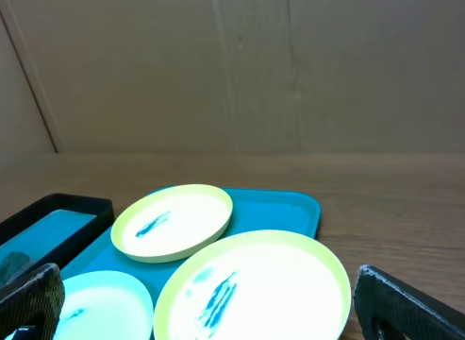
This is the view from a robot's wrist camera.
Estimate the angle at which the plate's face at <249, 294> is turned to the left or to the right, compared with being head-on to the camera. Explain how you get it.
Normal (right, down, forward): [-0.20, -0.87, -0.45]
Result: To the left by 12 deg.

